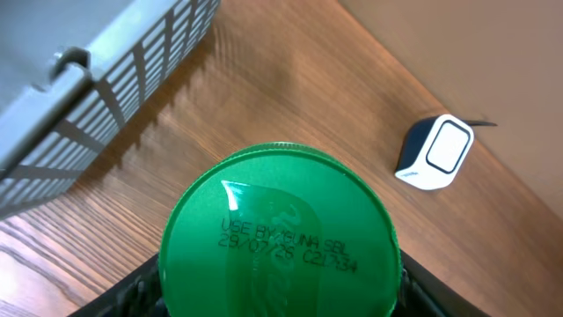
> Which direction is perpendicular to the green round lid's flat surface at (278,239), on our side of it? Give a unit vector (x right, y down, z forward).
[0.00, 0.07, -1.00]
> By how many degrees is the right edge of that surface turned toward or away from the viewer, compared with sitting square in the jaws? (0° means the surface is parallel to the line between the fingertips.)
0°
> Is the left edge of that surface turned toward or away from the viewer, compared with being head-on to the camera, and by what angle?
away from the viewer by 1°
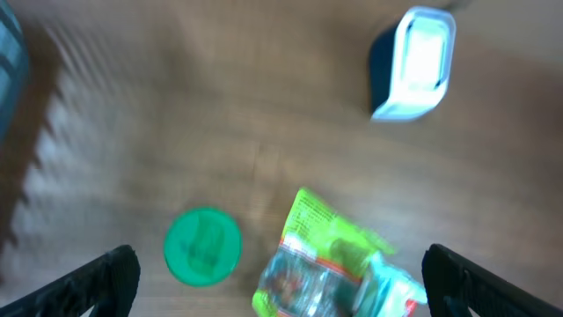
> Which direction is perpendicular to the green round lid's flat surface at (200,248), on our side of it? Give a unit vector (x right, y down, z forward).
[0.30, -0.13, -0.94]
